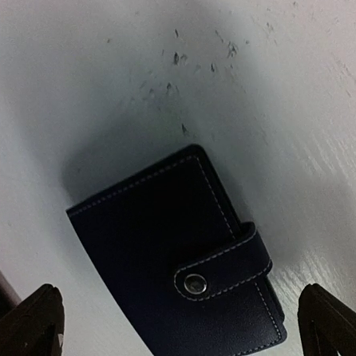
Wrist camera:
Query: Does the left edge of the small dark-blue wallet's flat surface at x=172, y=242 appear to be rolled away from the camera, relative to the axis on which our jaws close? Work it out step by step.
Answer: Normal (right, down, forward): (-0.17, 0.15, -0.97)
Line between the fingertips: (1.00, -0.01, -0.03)
Result: yes
